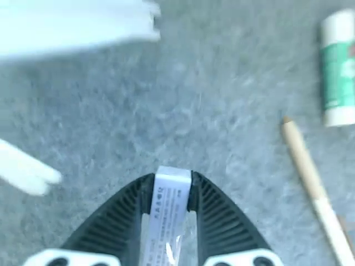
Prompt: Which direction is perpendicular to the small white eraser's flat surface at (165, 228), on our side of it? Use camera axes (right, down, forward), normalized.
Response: (0.00, 0.18, -0.98)

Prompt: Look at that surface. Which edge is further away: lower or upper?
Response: lower

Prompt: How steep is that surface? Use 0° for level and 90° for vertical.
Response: 13°

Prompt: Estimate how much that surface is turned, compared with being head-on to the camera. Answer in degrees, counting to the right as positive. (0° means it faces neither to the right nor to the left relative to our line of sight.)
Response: -3

